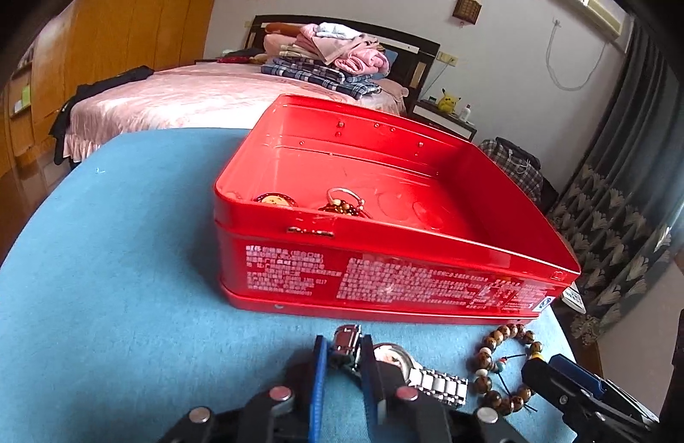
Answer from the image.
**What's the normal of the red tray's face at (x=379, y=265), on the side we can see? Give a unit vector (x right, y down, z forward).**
x=0.07, y=0.60, z=-0.80

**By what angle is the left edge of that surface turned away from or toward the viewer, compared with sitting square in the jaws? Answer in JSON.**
{"direction": "toward", "degrees": 4}

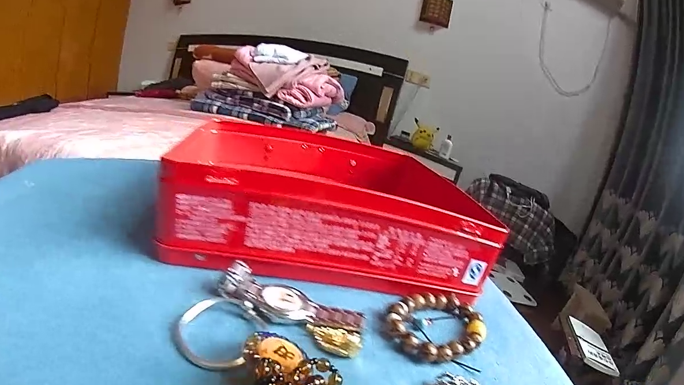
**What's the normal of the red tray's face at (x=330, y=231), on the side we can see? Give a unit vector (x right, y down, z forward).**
x=0.19, y=0.28, z=-0.94

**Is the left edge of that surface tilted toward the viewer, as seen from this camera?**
yes

